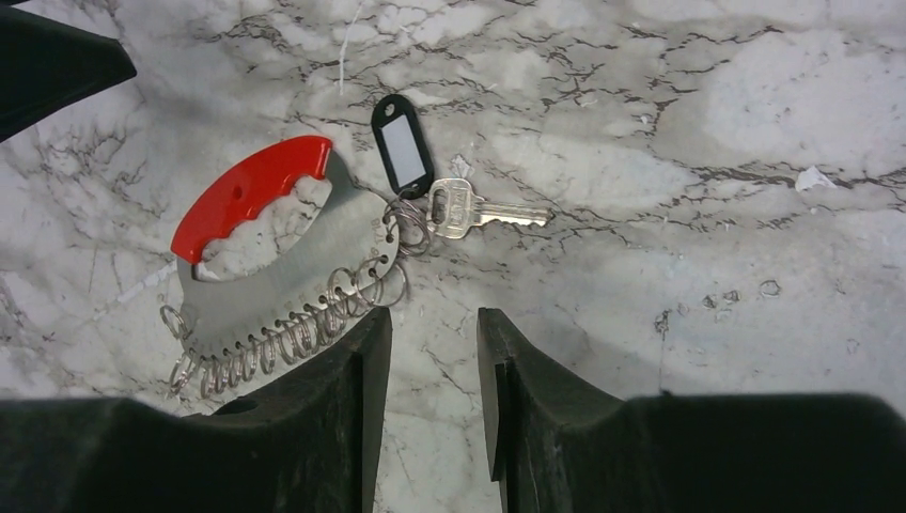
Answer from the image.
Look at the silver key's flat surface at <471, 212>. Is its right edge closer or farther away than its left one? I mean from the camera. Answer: Closer.
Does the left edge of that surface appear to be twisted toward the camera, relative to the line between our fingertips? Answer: No.
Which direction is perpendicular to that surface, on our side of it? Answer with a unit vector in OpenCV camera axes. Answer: (-0.38, 0.03, -0.93)
